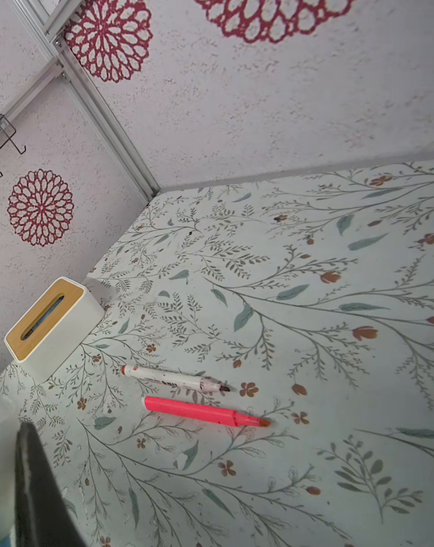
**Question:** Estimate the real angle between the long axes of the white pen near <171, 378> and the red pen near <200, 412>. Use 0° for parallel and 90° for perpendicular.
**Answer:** 5 degrees

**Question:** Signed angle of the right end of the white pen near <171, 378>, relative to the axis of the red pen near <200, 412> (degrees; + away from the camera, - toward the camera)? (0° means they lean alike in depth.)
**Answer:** -2

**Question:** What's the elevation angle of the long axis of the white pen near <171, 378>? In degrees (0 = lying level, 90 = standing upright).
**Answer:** 2 degrees

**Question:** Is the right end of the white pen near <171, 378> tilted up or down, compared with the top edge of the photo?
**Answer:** down

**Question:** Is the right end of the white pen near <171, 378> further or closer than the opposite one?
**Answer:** closer

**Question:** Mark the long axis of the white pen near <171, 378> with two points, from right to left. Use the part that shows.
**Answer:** <229, 390> and <121, 369>

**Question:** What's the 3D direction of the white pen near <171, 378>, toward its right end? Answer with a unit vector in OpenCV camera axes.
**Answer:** [0.92, -0.10, -0.39]

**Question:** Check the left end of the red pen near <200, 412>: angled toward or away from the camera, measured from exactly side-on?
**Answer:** away

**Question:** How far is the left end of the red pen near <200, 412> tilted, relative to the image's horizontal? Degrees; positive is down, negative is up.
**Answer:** -10

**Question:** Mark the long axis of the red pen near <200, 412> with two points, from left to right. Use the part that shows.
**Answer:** <142, 402> and <270, 425>

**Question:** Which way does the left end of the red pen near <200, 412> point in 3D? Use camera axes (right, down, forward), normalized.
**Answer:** [-0.93, 0.17, 0.34]

